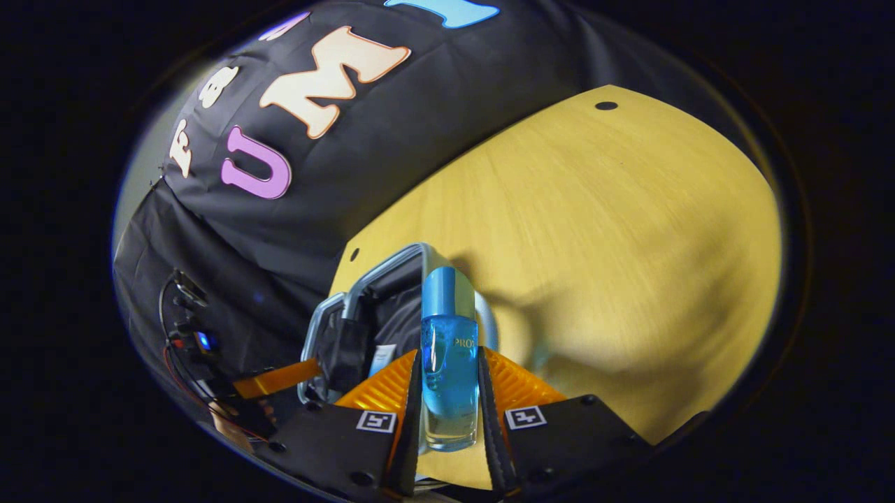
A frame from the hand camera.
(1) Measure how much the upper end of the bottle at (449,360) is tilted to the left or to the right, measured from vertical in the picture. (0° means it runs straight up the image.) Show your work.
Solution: Ends: upper (447,267); lower (451,451)
Result: 1° to the left
